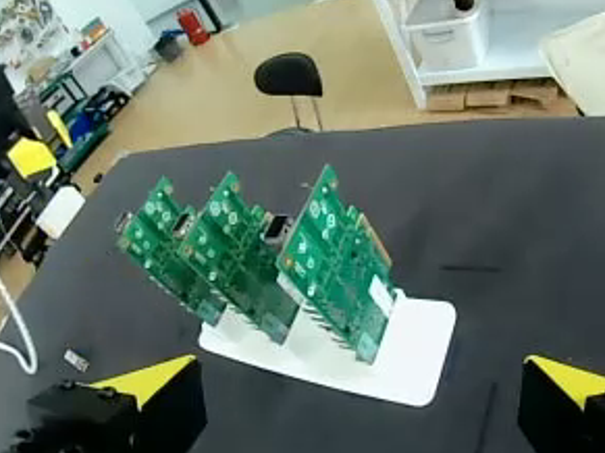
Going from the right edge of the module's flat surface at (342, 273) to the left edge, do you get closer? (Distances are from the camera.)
Yep
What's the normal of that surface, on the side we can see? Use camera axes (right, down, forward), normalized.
(0.77, 0.07, -0.63)
